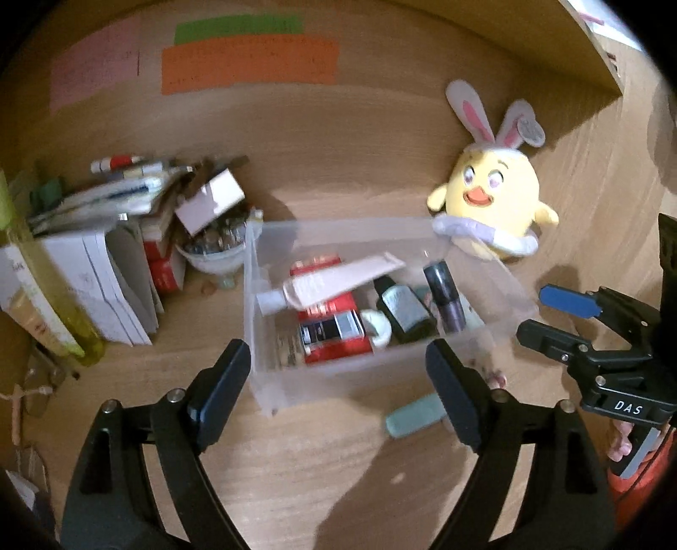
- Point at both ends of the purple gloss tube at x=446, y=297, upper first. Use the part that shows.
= x=434, y=263 and x=457, y=332
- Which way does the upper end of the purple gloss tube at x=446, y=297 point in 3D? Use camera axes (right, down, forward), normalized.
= [-0.31, -0.94, 0.17]
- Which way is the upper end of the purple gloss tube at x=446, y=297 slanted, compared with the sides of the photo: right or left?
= Left
